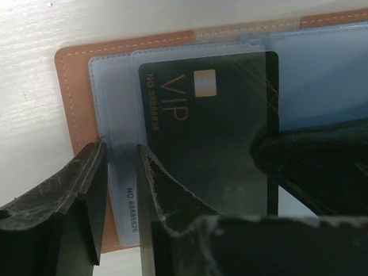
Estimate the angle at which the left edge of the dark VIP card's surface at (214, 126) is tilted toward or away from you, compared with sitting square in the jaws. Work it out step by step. Normal (right, down, forward): x=0.11, y=0.38, z=-0.92
Line between the fingertips: x=0.99, y=0.00, z=0.14
Result: 1 deg away from me
